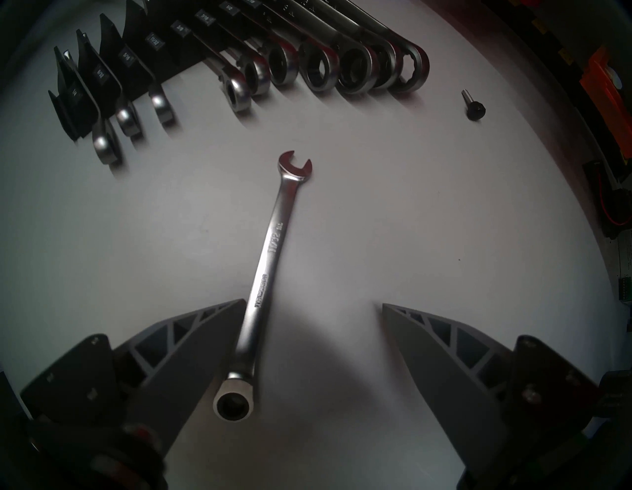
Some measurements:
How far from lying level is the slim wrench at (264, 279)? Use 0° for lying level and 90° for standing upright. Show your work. Ends: lower (229, 421); upper (298, 152)
Axis, upper to lower (right, down, forward): [-0.21, 0.94, -0.25]
Up: [0.21, -0.20, -0.96]
Result: 1 degree
